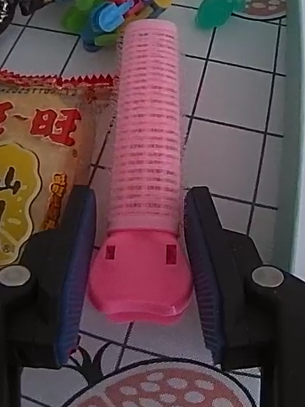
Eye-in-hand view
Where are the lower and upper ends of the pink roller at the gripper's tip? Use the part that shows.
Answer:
(140, 322) and (151, 19)
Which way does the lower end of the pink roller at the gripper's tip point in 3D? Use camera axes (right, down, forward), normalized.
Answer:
(-0.03, 0.94, -0.35)
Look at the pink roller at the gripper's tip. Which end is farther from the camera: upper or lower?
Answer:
The upper end
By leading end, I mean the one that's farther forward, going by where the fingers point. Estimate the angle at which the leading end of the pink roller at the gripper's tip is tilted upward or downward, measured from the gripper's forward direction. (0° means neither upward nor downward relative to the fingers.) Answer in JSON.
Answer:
{"direction": "up", "degrees": 39}
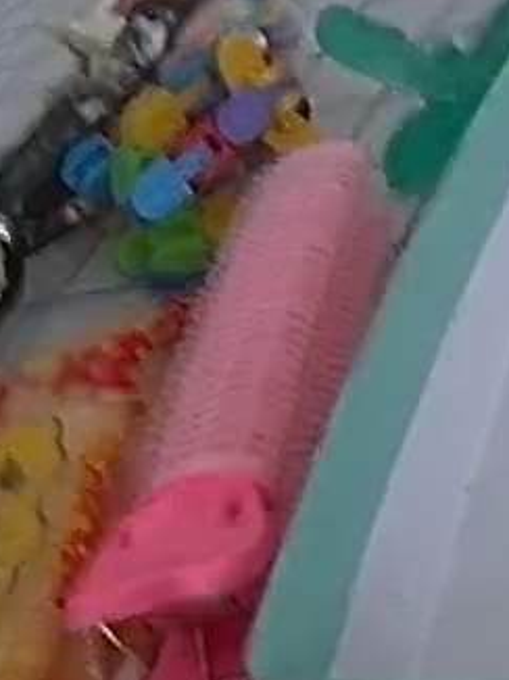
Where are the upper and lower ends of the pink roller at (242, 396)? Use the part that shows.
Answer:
(351, 145) and (155, 655)
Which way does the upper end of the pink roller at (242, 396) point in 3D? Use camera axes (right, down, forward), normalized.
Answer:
(0.25, -0.60, 0.76)
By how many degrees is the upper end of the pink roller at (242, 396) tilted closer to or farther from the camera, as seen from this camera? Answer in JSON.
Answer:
{"direction": "farther", "degrees": 50}
